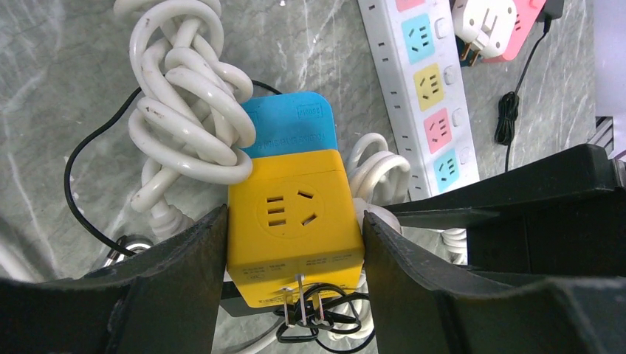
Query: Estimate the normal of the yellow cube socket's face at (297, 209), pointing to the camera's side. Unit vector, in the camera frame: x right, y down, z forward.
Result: x=-0.01, y=-0.58, z=-0.81
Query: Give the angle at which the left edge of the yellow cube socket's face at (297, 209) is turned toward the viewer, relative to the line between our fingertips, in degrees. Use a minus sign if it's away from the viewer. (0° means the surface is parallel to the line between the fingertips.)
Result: -1
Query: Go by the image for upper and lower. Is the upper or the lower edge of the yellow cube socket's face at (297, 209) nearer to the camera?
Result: lower
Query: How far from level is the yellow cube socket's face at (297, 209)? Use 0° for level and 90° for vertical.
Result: 54°
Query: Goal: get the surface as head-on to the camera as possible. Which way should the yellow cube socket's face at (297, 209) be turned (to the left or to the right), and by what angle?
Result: turn it 4° right
